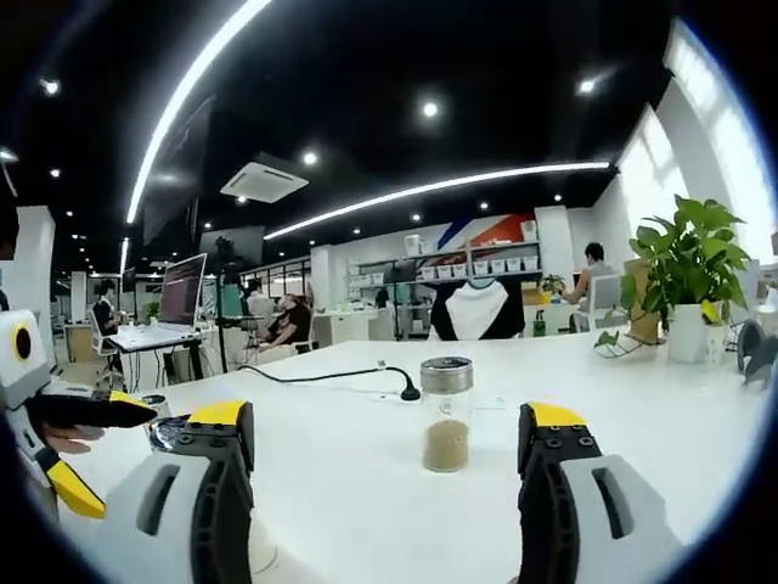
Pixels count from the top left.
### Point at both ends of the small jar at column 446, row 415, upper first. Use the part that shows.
column 446, row 357 and column 445, row 471

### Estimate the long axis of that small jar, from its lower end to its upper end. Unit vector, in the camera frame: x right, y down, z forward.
[-0.07, -1.00, 0.02]

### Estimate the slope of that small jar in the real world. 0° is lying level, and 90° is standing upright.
89 degrees

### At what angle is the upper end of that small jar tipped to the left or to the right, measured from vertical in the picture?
0 degrees

